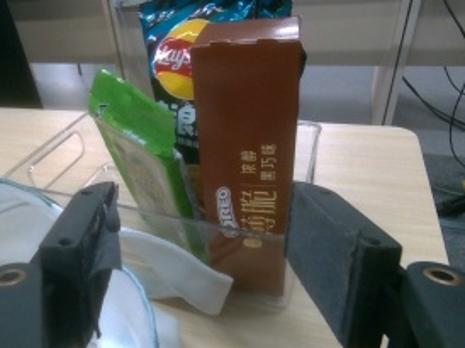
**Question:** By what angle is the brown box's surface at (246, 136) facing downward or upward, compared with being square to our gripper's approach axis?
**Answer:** down by 20°

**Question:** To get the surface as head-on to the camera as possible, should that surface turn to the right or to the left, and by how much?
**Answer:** turn it right by 7°

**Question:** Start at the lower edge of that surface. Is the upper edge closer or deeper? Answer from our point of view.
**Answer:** closer

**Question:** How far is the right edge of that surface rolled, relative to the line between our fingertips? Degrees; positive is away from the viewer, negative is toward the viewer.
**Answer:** -16

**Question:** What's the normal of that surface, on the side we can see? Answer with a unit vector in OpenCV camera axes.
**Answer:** x=-0.14, y=0.57, z=-0.81

